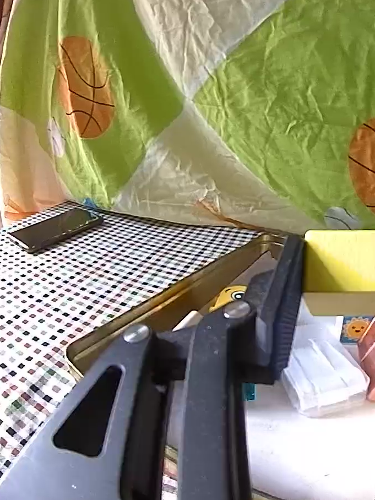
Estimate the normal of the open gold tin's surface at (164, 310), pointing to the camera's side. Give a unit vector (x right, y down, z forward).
(0.75, 0.21, -0.63)

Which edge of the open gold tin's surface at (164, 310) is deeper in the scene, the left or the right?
the right edge

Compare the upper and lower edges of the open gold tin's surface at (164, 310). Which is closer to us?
the upper edge

